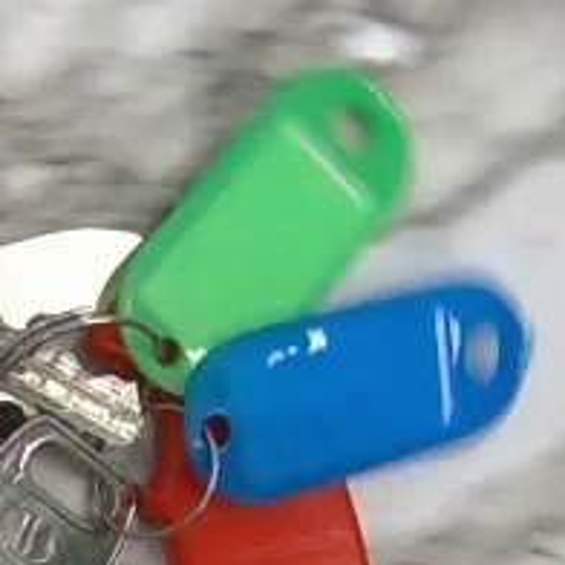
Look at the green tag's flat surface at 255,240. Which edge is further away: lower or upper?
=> the upper edge
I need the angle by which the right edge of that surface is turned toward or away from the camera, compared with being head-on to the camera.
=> away from the camera by 22 deg
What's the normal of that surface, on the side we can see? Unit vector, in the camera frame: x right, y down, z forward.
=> x=0.39, y=-0.20, z=-0.90
